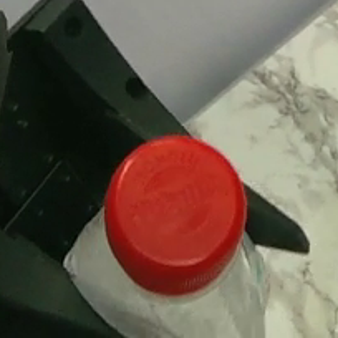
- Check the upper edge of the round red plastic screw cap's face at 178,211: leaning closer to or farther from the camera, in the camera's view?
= Farther from the camera.
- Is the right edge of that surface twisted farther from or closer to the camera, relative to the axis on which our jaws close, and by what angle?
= Farther from the camera by 10 degrees.
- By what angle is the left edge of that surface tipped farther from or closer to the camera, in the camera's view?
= Closer to the camera by 6 degrees.
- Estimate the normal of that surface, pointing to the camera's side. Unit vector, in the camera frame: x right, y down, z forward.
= [0.09, -0.25, -0.96]
